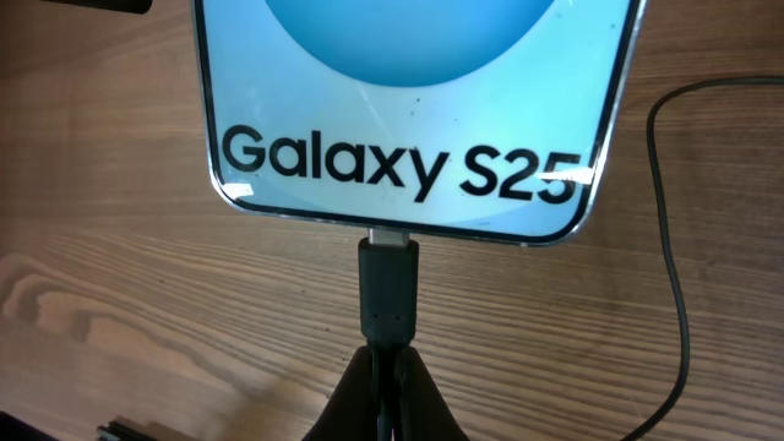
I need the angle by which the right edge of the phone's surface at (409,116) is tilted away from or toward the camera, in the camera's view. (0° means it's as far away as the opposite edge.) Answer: Toward by 8°.
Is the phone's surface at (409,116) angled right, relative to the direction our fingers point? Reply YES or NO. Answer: NO
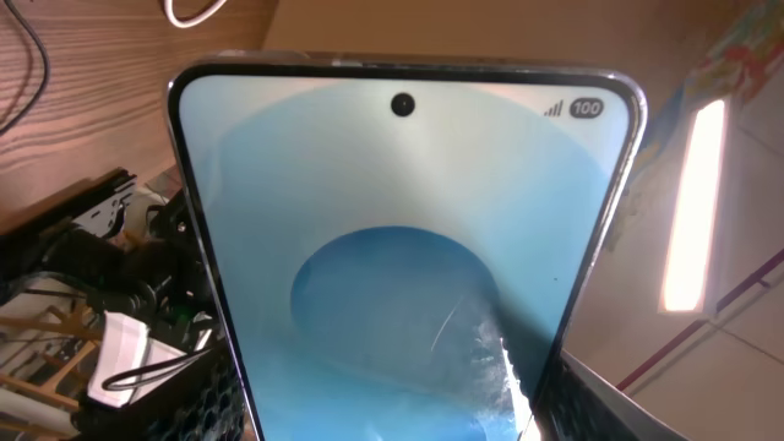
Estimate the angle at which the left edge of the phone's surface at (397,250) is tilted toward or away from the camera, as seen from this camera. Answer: Away by 1°.
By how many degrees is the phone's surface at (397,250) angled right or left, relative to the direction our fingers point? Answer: Left by 1°.
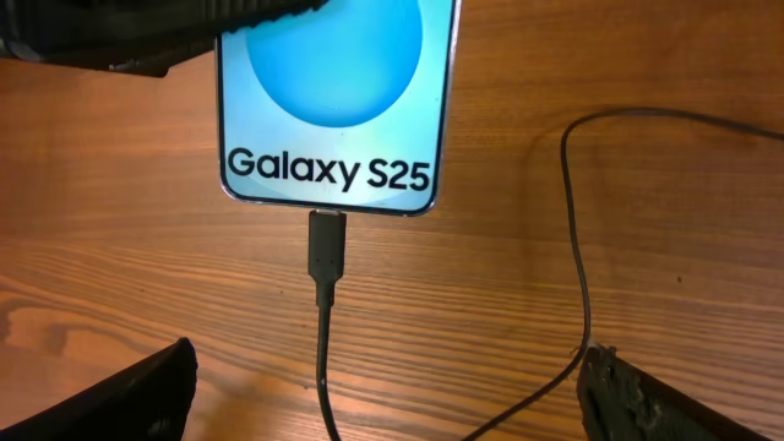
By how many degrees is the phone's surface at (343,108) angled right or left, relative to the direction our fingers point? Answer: Left by 6°.
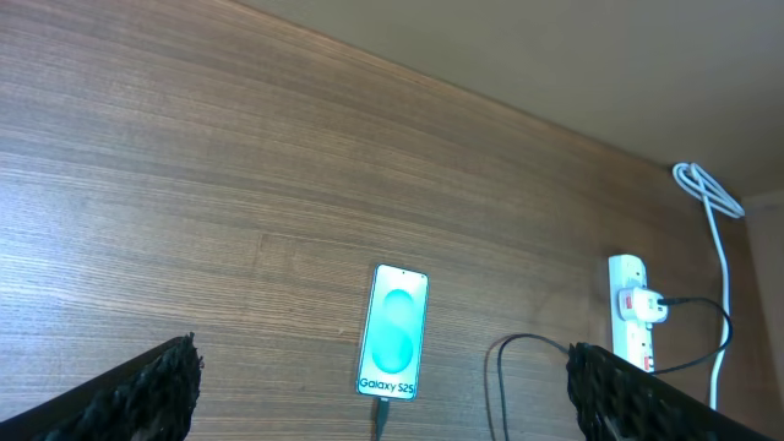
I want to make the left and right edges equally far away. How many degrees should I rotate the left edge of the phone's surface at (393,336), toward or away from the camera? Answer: Turn it away from the camera by 21°.
